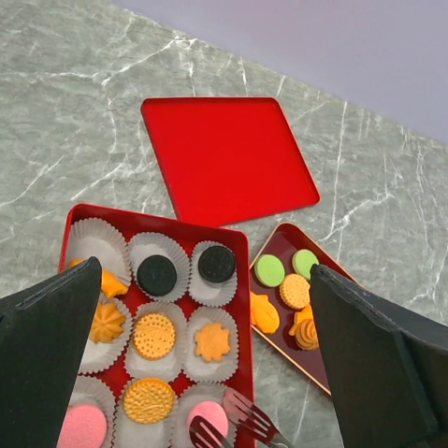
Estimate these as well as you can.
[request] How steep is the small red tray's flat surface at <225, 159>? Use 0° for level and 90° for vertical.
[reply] 1 degree
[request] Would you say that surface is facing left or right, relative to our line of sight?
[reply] Right
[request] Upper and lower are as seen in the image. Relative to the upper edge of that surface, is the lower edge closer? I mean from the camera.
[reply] Yep
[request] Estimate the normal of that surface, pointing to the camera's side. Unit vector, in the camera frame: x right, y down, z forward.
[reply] x=0.44, y=-0.35, z=-0.83
